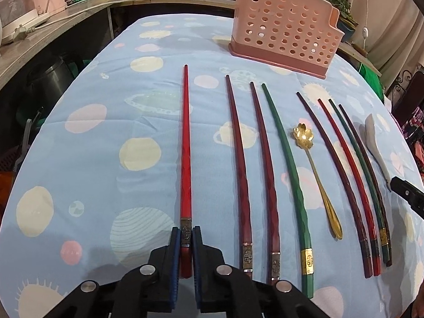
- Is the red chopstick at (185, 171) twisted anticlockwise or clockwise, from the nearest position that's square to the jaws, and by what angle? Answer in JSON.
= {"direction": "none", "degrees": 0}
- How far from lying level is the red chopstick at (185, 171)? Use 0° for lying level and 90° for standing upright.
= 1°.
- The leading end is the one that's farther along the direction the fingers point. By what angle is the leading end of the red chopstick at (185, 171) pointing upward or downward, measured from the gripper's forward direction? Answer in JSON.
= {"direction": "up", "degrees": 46}
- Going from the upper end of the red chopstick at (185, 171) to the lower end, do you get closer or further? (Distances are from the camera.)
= Closer.
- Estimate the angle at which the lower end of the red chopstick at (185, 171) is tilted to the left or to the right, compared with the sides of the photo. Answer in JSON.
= {"direction": "none", "degrees": 0}
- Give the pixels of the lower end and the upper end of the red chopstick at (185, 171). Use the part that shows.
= (186, 278) and (185, 65)
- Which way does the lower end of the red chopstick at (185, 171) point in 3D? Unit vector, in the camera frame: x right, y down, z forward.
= x=0.07, y=0.82, z=-0.57
